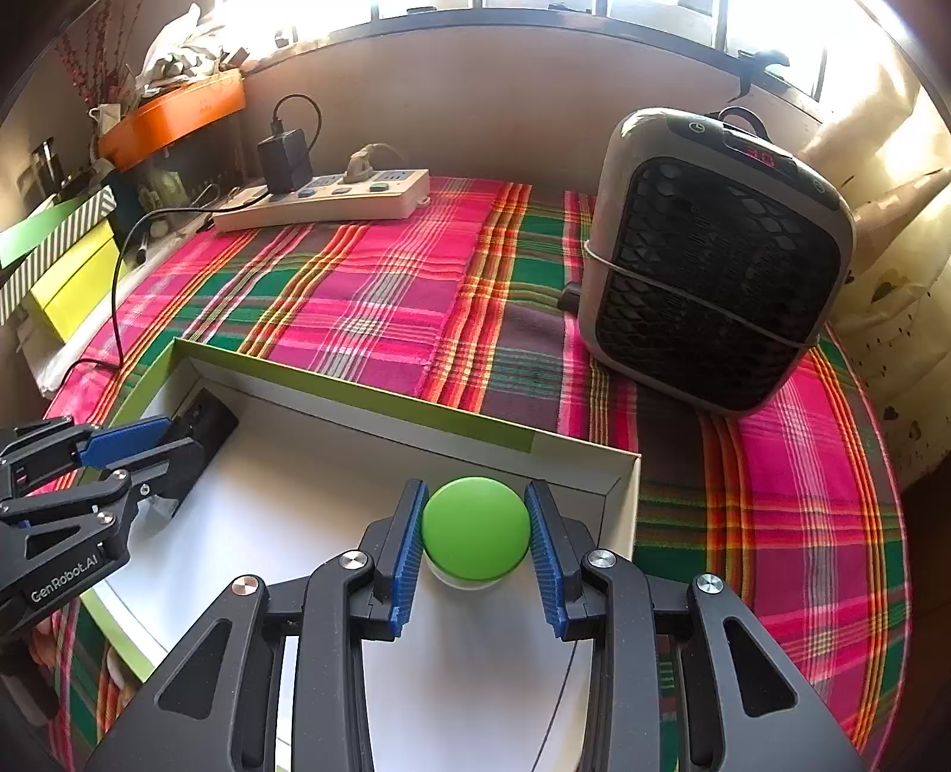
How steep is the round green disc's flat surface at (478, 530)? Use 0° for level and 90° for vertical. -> 5 deg.
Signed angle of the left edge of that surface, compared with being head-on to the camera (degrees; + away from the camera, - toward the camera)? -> -4
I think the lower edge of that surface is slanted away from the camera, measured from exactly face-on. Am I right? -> No.
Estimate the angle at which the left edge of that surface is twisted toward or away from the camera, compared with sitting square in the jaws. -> Toward by 3 deg.
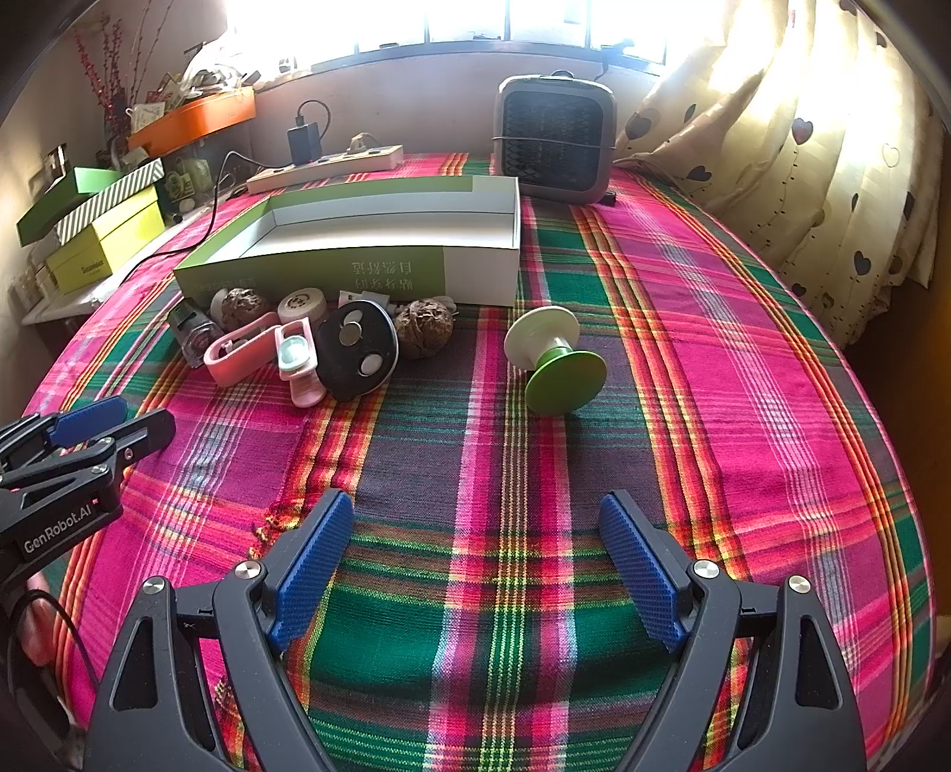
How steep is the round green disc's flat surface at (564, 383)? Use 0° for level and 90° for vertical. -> 85 deg.
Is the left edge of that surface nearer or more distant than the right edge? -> Nearer.
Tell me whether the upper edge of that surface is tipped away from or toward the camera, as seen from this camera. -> Toward.
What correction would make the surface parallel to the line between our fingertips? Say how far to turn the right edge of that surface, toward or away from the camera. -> Turn it toward the camera by 9 deg.
